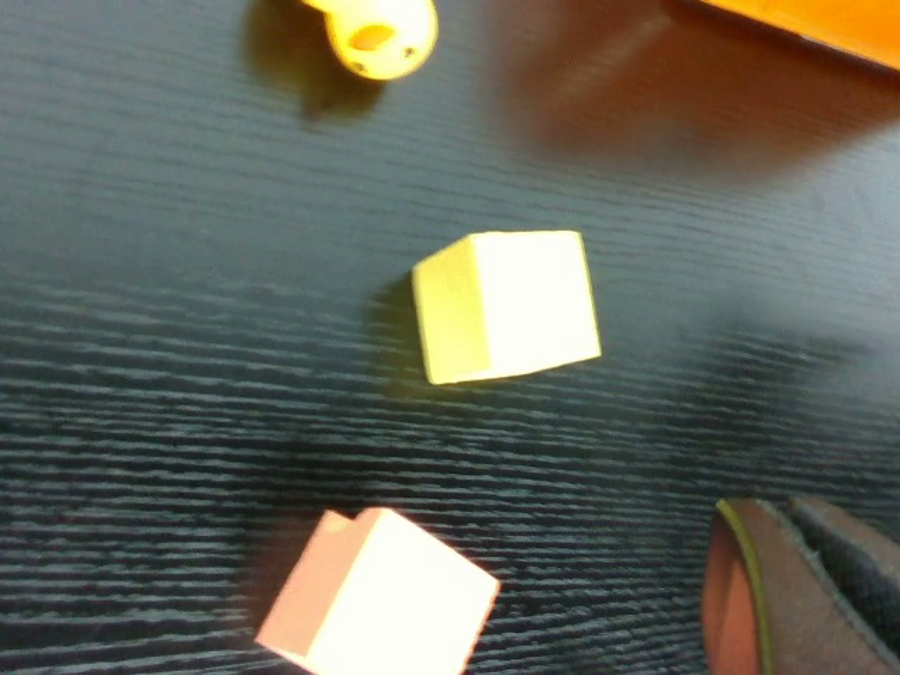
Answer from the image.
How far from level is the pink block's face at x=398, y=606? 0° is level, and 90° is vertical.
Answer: 2 degrees
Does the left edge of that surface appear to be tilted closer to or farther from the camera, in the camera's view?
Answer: Closer
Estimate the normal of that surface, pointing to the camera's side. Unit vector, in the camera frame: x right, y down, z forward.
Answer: (0.52, -0.18, -0.83)
